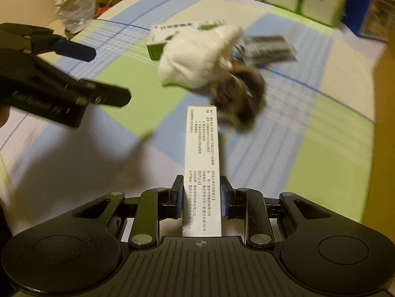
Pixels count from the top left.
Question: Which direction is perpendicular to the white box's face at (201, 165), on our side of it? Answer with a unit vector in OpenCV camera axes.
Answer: [-0.03, -0.52, -0.86]

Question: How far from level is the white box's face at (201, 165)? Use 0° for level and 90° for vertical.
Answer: 6°

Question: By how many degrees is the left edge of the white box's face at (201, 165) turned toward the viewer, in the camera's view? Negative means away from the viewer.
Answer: -1

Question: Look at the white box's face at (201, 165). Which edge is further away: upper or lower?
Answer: upper

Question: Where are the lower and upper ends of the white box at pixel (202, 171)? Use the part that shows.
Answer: (202, 236) and (202, 105)

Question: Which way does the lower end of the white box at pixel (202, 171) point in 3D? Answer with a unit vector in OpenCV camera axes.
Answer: [-0.01, 0.86, -0.51]

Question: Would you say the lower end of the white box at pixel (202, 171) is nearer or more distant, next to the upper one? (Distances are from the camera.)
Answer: nearer

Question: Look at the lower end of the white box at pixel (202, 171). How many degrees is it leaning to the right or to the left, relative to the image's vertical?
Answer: 0°

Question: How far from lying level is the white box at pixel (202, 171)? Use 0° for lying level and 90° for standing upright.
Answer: 5°

